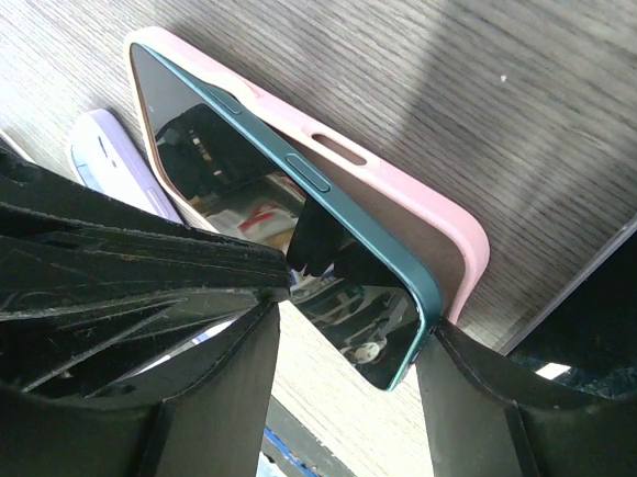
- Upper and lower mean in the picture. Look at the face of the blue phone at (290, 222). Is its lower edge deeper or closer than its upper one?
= Deeper.
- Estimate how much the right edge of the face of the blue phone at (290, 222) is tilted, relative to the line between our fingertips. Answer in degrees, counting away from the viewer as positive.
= -41
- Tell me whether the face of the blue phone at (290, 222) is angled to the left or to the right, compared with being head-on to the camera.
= To the left.
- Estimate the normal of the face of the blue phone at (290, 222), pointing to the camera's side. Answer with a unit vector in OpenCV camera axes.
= [-0.70, 0.45, -0.56]
